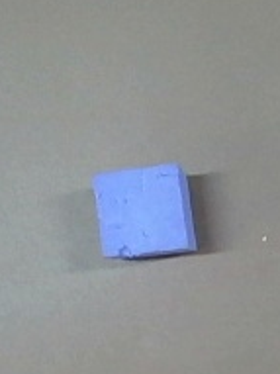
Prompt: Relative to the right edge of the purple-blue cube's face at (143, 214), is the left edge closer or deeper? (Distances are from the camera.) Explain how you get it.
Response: Normal (right, down, forward): x=-0.17, y=-0.08, z=-0.98
Result: Deeper.

